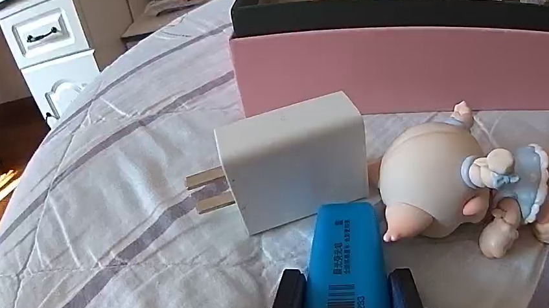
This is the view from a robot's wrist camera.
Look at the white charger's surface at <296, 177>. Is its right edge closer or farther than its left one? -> Farther.
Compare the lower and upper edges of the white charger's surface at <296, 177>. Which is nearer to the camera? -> Upper.
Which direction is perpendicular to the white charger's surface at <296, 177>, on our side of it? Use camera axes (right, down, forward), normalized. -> [0.22, 0.50, -0.84]
